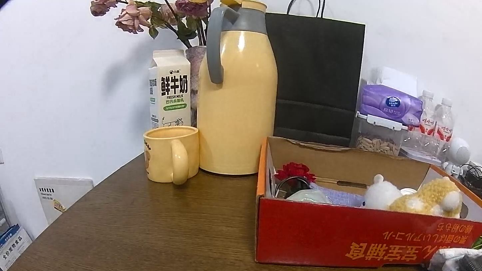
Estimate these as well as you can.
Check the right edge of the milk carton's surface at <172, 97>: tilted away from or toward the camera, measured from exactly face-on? away
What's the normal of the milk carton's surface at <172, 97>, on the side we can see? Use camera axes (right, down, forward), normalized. x=0.54, y=0.19, z=-0.82
